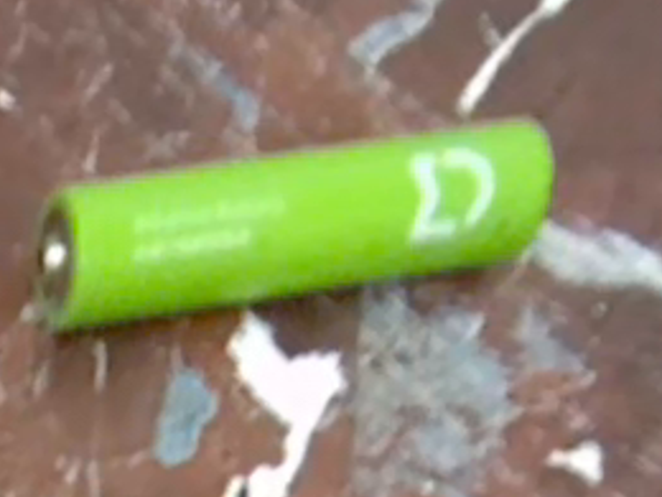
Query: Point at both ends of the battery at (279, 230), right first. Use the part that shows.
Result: (551, 184) and (33, 271)
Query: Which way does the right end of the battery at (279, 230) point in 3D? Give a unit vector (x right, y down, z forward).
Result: [0.87, -0.05, 0.48]
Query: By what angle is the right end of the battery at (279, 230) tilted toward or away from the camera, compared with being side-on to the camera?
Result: Away by 28 deg
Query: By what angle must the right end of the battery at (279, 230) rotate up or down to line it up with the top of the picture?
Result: Turn it down by 10 deg
